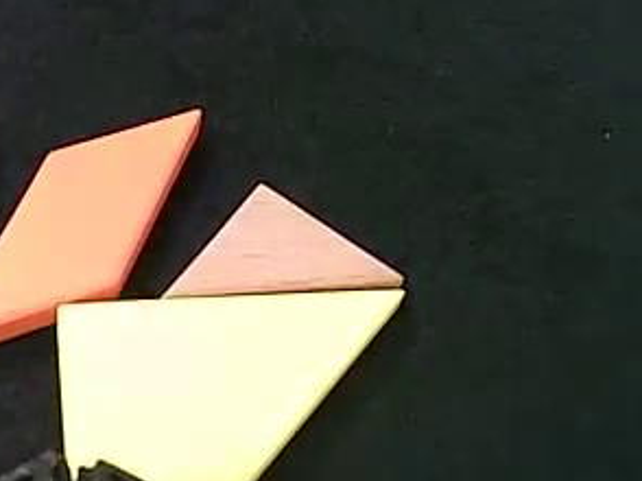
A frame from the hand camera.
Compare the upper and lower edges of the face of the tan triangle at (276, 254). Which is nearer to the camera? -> lower
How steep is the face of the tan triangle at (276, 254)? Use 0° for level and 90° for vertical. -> 3 degrees
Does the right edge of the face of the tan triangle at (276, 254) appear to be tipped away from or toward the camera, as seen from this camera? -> away
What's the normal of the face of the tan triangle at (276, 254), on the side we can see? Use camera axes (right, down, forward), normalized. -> x=0.21, y=-0.44, z=-0.87
